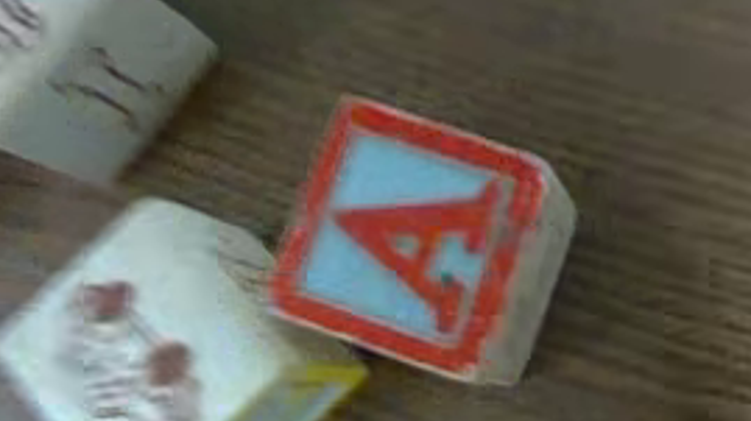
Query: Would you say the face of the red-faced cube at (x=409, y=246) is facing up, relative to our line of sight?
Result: yes
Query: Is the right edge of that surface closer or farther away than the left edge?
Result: closer
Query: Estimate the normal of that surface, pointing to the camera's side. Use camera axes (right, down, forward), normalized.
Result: (-0.31, -0.22, -0.93)
